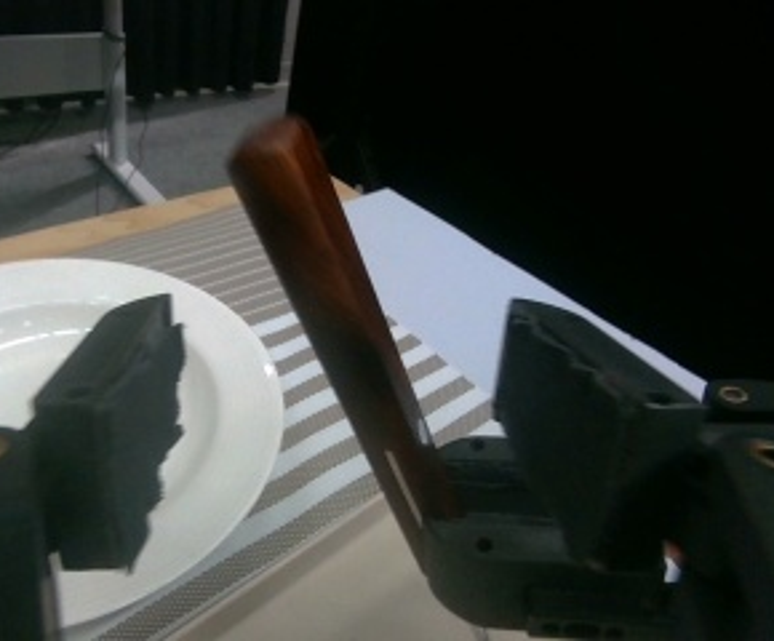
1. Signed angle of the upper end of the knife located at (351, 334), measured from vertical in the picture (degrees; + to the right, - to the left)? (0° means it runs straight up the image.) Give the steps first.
Ends: upper (260, 125); lower (446, 555)
Result: -23
